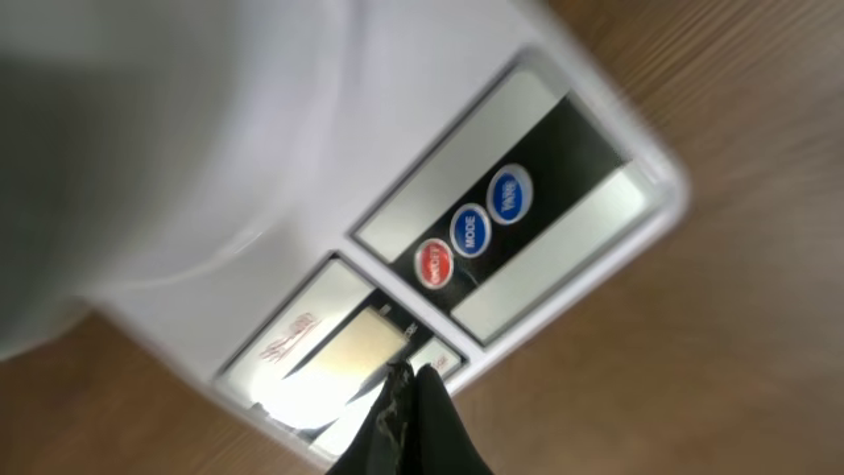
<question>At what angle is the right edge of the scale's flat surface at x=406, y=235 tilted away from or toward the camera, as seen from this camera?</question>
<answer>toward by 5°</answer>
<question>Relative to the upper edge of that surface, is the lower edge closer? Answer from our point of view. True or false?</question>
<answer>false</answer>
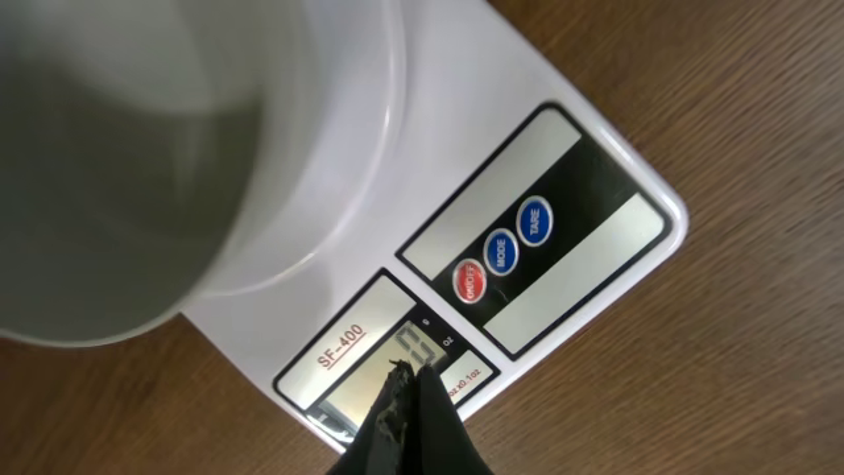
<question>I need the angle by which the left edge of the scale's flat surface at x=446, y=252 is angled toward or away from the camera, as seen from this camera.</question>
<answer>away by 4°</answer>
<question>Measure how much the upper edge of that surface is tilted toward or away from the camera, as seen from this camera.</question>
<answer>toward by 18°</answer>
